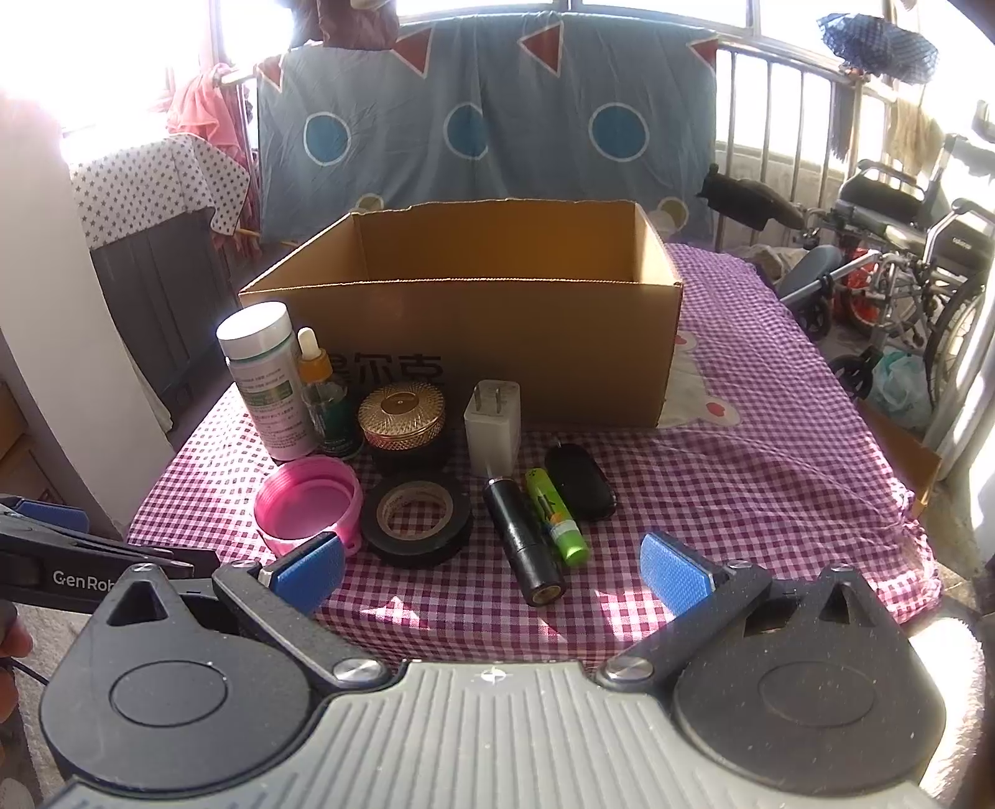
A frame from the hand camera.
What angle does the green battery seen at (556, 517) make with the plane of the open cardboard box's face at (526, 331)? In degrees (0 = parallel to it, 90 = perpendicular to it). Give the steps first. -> Ends: upper (530, 468); lower (581, 566)
Axis, lower to upper (right, down, forward): x=-0.31, y=-0.57, z=0.76
Other normal: x=-0.15, y=0.63, z=-0.76
Result: 64°.
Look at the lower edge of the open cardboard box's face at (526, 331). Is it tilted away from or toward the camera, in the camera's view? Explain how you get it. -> Normal (right, down, forward): x=-0.15, y=0.63, z=-0.76
Result: Away.
